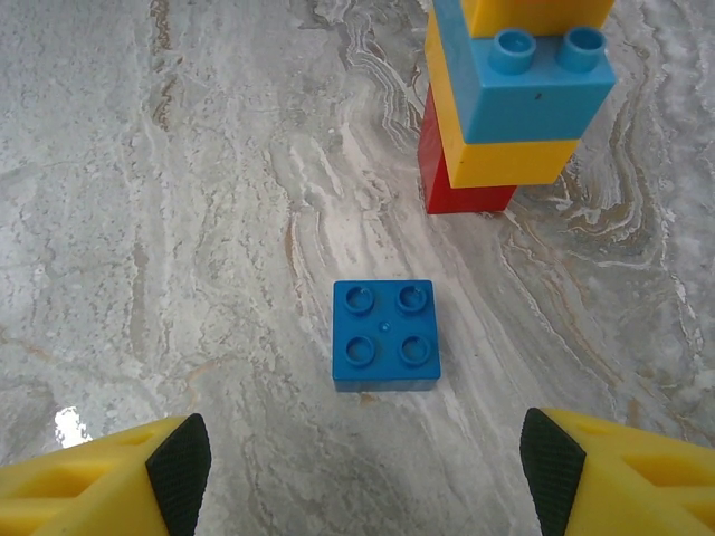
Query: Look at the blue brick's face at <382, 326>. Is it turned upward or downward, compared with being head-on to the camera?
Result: up
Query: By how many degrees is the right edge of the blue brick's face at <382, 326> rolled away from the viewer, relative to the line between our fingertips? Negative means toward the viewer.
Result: 2
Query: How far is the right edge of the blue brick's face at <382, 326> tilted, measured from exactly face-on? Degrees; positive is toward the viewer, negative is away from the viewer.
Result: -4
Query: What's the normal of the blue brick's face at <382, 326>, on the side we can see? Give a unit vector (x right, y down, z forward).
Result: [0.02, -0.39, -0.92]
